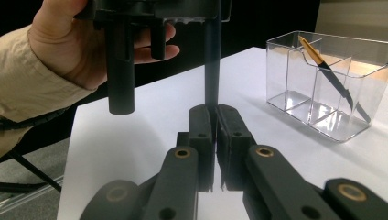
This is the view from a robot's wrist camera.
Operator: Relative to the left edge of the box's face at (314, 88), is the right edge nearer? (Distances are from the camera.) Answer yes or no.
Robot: yes
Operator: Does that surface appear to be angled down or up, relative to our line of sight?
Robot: down
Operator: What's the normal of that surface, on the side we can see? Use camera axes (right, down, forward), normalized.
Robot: (-0.89, 0.37, -0.25)
